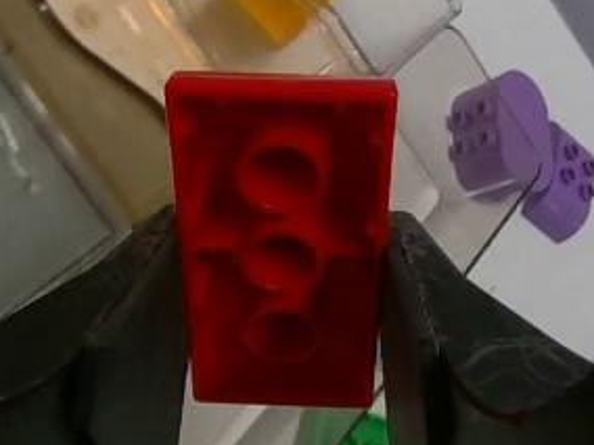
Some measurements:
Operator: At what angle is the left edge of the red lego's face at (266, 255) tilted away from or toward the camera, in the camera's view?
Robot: away from the camera by 4 degrees
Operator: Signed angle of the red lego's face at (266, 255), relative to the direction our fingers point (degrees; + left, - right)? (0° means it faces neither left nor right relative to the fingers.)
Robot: 0
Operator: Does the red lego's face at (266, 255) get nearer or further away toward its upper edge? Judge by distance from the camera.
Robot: nearer
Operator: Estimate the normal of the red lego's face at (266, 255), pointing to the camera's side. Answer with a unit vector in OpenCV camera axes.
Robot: x=-0.02, y=0.58, z=-0.82
